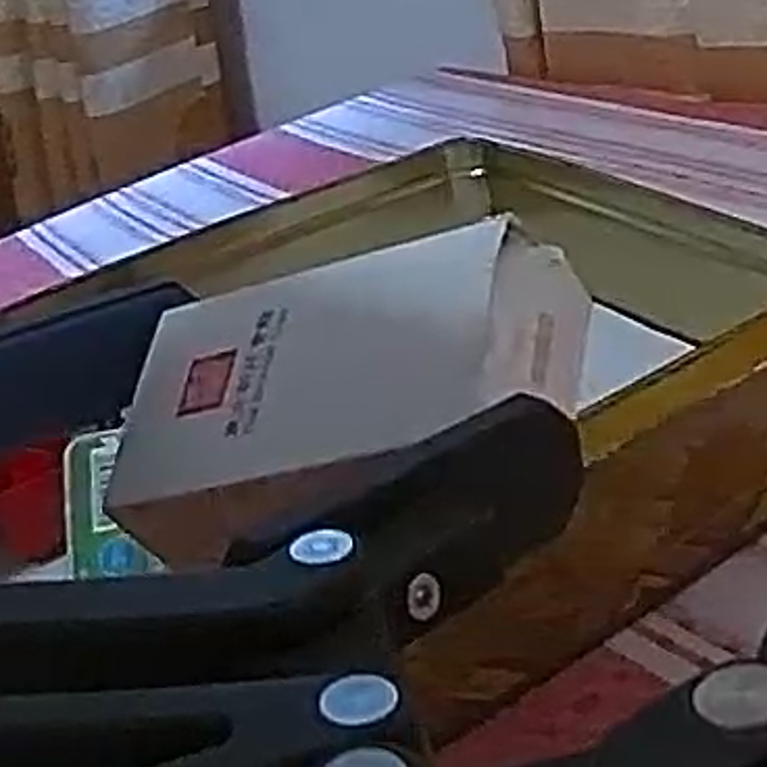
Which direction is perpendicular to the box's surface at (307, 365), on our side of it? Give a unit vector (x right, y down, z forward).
(-0.58, -0.55, -0.60)
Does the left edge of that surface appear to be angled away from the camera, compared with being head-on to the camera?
yes
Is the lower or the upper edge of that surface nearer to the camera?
lower
